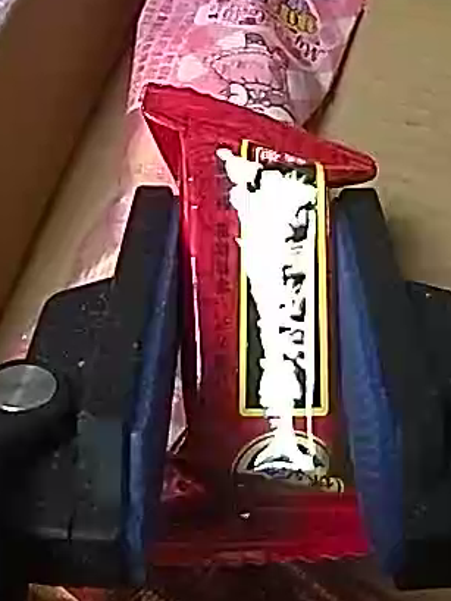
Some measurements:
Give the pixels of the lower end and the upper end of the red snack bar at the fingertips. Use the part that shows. x=260, y=562 and x=256, y=83
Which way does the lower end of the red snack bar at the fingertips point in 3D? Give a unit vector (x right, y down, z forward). x=0.00, y=0.98, z=-0.21
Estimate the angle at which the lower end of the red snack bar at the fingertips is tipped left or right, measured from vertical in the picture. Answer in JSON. {"direction": "none", "degrees": 0}
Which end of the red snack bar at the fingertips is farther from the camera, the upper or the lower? the upper end
